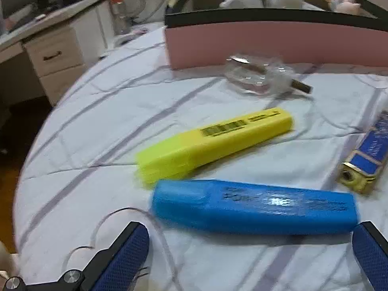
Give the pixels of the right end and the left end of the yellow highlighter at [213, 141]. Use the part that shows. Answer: [290, 113] and [137, 171]
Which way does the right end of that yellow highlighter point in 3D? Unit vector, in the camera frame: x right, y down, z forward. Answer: x=0.92, y=-0.34, z=0.17
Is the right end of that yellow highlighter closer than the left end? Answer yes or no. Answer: no
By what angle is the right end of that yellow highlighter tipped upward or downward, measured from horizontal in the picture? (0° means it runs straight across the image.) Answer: up by 21 deg
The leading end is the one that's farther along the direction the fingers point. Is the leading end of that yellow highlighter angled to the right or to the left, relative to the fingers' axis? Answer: right
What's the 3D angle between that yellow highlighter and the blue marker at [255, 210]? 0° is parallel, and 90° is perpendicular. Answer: 34 deg
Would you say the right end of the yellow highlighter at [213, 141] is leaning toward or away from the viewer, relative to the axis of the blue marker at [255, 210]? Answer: away
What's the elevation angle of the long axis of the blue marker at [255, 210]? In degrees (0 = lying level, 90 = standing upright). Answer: 1 deg
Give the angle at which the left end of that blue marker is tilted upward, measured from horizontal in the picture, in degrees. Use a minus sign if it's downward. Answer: 4
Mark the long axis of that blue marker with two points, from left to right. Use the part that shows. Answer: [152, 199] and [358, 213]
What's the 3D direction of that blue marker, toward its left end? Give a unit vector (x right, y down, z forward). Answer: x=-0.97, y=-0.07, z=0.24
